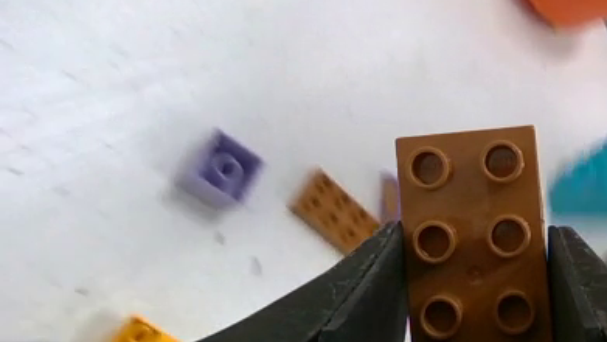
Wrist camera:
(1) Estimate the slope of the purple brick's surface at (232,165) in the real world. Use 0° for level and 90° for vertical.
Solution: 8°
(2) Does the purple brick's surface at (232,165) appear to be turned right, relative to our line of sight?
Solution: yes
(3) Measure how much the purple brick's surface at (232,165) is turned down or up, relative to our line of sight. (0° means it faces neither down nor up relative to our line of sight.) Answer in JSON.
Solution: {"direction": "up", "degrees": 10}
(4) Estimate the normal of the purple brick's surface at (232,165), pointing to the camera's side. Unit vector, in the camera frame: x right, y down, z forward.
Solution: (0.43, -0.15, -0.89)
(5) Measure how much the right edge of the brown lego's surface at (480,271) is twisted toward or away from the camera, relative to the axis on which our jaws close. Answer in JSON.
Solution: {"direction": "toward", "degrees": 2}
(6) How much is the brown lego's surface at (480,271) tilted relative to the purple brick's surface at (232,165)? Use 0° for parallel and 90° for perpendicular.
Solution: 47°
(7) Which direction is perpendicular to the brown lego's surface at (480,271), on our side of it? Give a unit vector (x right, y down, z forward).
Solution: (-0.35, -0.06, -0.93)
